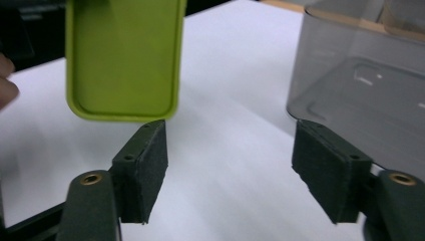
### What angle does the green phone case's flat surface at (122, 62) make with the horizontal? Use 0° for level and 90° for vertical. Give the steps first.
Normal (right, down, forward): (0.21, 0.15, -0.97)
Up: (-0.07, -0.71, -0.70)
Result: 57 deg

